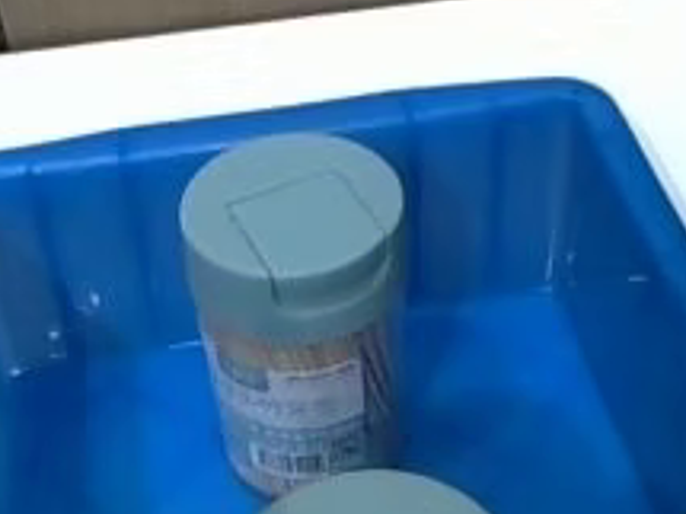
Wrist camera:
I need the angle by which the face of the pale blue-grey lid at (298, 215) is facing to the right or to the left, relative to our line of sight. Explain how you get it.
Normal (right, down, forward): x=-0.04, y=-0.72, z=-0.69
Result: Left by 5 degrees
